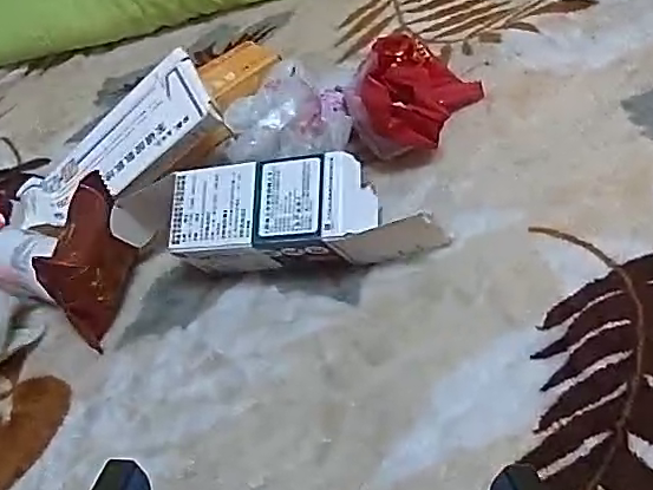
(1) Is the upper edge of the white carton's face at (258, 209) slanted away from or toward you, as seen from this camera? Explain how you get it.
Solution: Normal (right, down, forward): (-0.37, -0.23, -0.90)
Result: Away from me
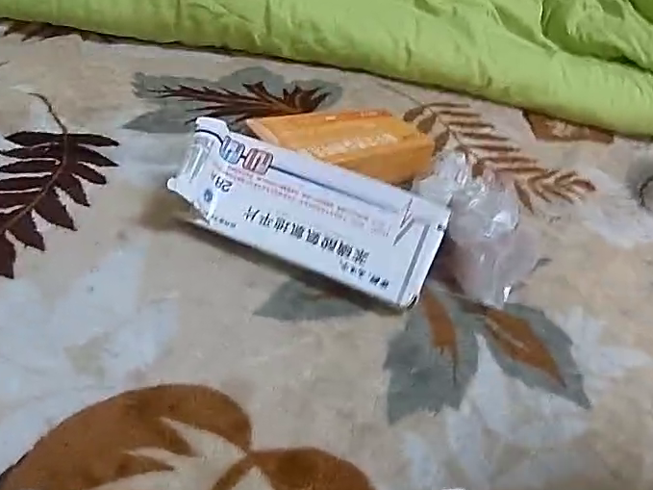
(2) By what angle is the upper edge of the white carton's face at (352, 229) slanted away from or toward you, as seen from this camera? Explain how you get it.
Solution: Normal (right, down, forward): (0.05, -0.37, -0.93)
Result: 24° away from me
